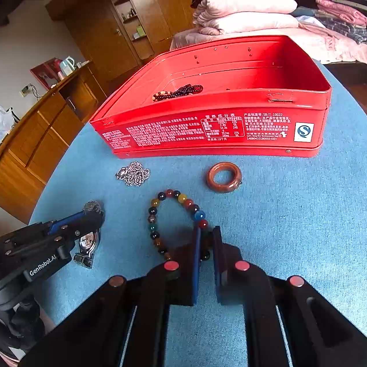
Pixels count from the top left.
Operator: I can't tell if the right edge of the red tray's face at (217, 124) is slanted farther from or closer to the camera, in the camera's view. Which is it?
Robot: Closer to the camera
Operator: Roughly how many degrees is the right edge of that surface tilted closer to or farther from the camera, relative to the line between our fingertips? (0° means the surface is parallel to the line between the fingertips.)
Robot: Closer to the camera by 13 degrees
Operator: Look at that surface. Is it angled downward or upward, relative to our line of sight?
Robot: Downward
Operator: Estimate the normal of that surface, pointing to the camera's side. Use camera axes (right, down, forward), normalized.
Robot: (-0.28, 0.83, -0.48)
